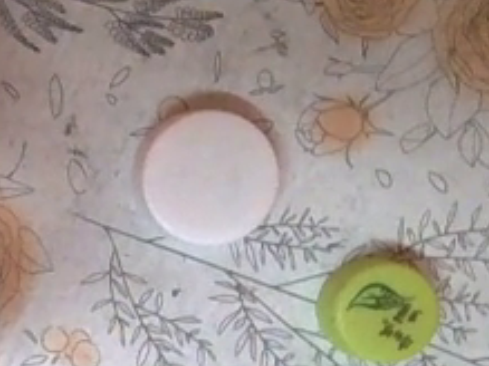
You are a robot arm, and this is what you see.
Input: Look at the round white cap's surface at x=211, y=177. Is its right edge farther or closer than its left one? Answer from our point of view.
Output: Farther.
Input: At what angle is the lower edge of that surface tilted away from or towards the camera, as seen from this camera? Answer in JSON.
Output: {"direction": "none", "degrees": 0}
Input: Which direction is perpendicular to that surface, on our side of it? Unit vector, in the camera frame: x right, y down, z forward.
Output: [0.33, 0.00, -0.94]
